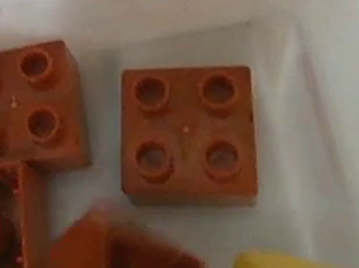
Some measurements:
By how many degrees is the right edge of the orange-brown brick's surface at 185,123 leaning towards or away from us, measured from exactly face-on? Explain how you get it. Normal (right, down, forward): (-0.03, -0.23, -0.97)
Result: towards by 2 degrees
